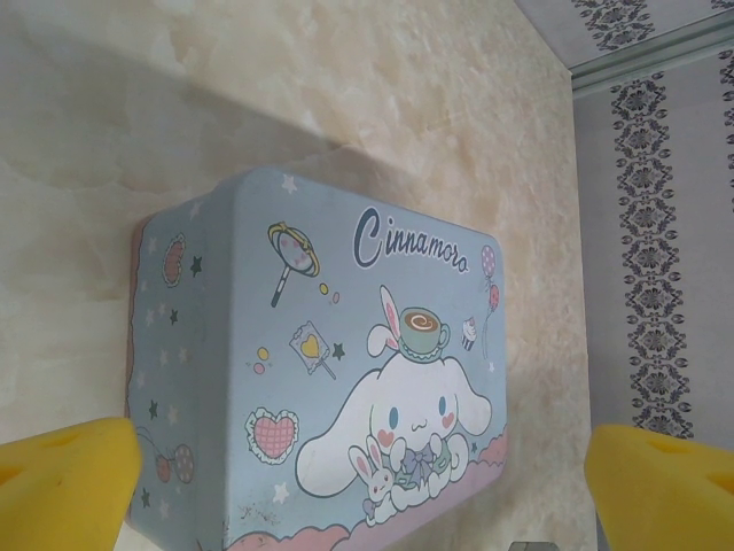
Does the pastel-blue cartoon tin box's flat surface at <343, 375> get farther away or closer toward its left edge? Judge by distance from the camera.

closer

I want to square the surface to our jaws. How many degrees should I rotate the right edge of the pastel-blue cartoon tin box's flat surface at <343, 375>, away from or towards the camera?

turn it towards the camera by 48 deg

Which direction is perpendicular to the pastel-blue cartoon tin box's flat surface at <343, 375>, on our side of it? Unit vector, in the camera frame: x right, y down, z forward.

[0.75, -0.07, -0.66]

